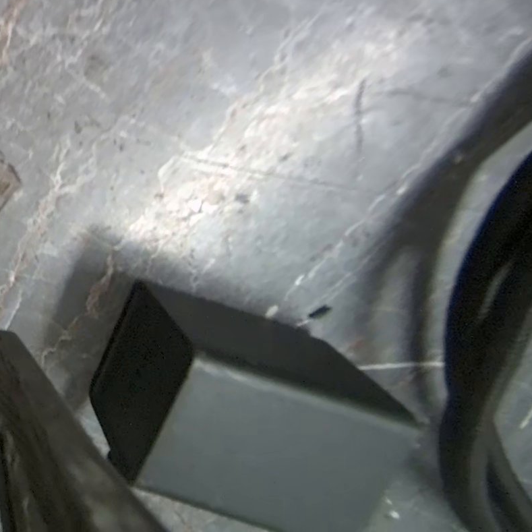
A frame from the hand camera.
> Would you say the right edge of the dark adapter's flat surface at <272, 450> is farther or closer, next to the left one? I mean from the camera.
farther
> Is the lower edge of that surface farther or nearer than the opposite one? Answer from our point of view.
farther
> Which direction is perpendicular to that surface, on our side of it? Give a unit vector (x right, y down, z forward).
(0.56, 0.42, -0.72)
